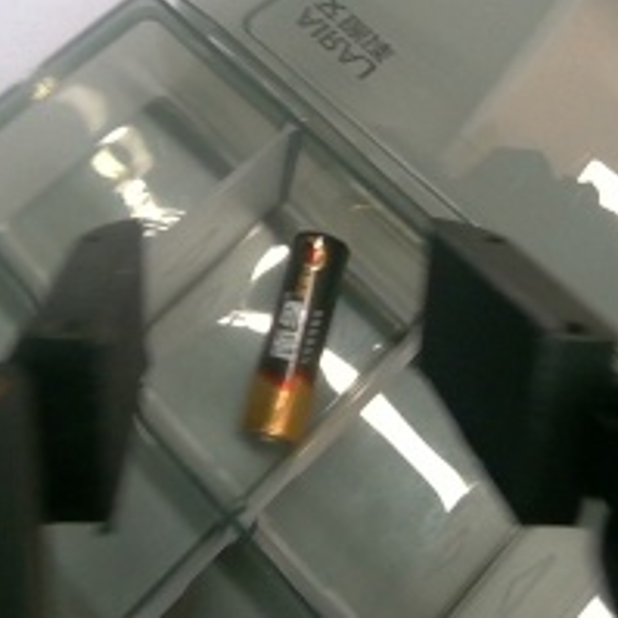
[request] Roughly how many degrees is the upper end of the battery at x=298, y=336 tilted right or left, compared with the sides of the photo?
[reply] 15° right.
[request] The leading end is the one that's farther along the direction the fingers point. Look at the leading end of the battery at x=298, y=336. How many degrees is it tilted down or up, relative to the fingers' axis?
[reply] 55° up.
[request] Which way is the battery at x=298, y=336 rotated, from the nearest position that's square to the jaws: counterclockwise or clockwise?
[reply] Clockwise.
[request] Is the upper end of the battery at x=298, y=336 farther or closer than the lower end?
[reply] Farther.
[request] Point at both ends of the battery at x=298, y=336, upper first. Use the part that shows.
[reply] x=325, y=234 and x=269, y=441
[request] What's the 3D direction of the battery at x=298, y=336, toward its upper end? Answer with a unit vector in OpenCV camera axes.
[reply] x=0.26, y=-0.94, z=0.24
